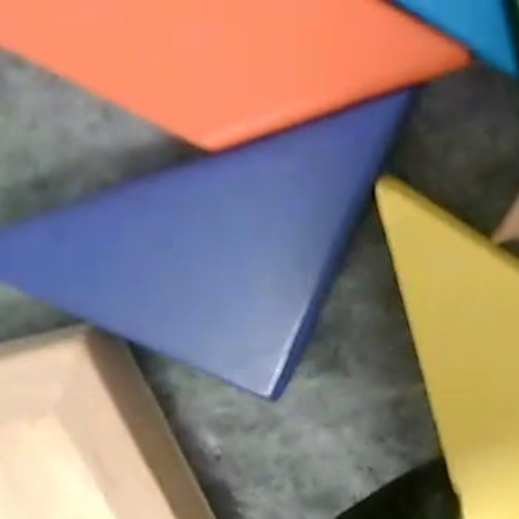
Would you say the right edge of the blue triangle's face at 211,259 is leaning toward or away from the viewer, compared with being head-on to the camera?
Toward

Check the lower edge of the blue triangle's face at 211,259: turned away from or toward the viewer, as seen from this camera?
Away

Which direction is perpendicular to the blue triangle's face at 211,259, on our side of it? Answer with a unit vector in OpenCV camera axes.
x=-0.34, y=0.22, z=-0.91

